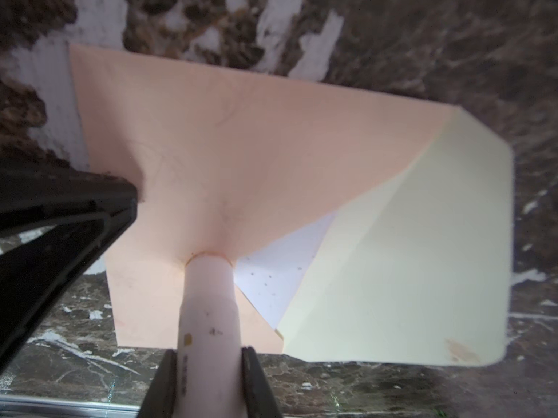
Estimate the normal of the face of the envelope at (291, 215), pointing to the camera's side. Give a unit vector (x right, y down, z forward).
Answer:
(0.18, 0.61, -0.77)
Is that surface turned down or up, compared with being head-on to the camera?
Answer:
down
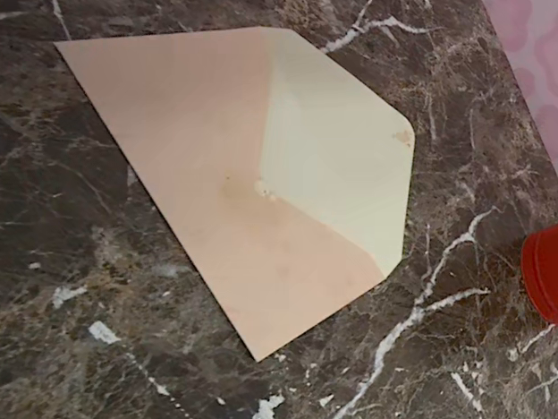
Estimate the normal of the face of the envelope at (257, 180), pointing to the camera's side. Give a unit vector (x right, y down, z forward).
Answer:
(0.56, -0.31, -0.77)
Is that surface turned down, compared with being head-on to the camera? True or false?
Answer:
false
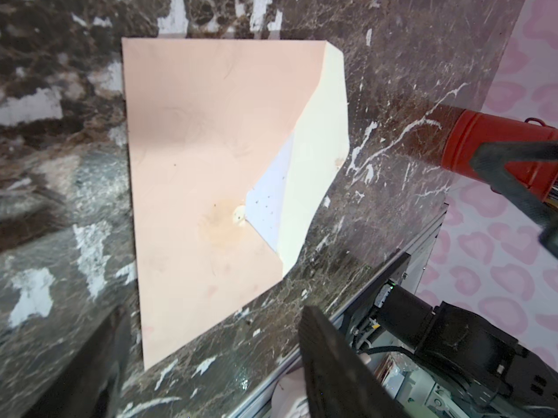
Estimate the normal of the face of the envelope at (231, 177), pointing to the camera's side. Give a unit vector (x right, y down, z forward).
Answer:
(0.74, 0.44, -0.51)
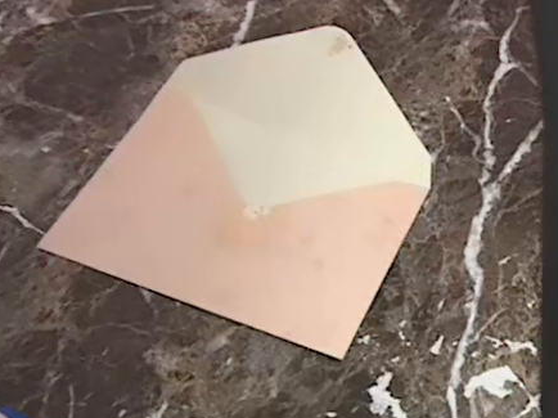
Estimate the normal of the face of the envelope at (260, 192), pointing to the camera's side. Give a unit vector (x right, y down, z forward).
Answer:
(-0.10, -0.63, -0.77)
